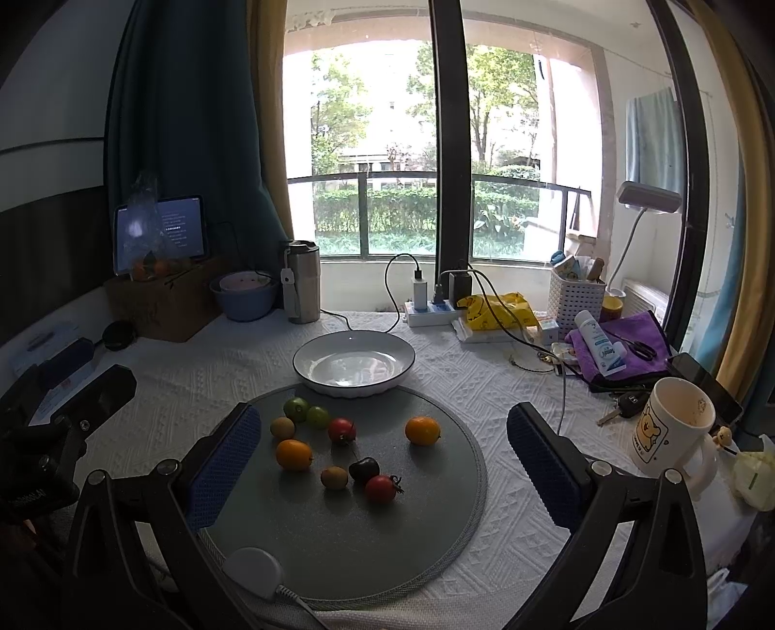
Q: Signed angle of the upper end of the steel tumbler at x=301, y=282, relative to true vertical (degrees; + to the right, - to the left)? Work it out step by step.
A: Ends: upper x=302, y=240; lower x=302, y=324
Axis, lower to upper (right, down, forward): [0.08, -0.94, -0.33]
Up: [-0.01, -0.92, -0.39]
Result: 6
